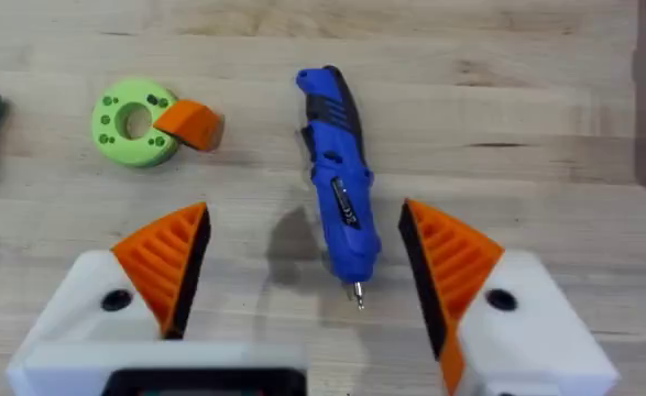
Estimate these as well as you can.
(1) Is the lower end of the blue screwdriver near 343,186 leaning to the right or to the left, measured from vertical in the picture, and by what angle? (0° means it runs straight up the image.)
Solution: 9° right
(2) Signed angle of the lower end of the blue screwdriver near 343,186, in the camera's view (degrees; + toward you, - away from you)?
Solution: 8
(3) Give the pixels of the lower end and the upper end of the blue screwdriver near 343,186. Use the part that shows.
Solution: 361,308 and 324,65
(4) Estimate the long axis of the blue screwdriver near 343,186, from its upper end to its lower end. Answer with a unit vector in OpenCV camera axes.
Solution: (0.14, 0.98, -0.11)
